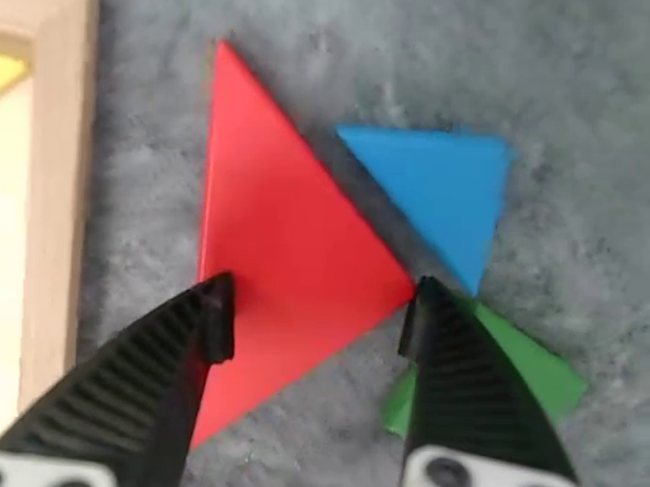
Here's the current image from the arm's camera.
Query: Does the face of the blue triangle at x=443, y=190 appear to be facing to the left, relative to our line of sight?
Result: no
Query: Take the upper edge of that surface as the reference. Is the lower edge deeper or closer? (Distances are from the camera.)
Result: deeper
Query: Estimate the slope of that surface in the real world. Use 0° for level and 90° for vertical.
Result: 4°
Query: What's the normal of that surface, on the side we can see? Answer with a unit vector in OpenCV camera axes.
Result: x=0.09, y=0.41, z=-0.91
